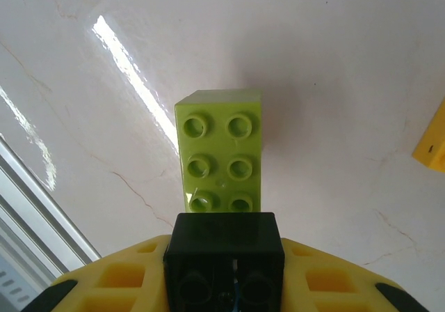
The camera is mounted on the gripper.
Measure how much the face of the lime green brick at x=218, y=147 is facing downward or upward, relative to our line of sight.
13 deg downward
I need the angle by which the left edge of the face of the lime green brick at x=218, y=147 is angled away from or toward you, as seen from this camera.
6 deg away from me
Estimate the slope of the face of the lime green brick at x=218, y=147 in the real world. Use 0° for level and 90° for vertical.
8 deg
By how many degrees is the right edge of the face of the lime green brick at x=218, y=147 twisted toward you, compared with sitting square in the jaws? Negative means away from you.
5
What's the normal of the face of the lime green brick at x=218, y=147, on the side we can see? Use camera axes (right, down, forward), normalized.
(-0.08, 0.25, -0.96)
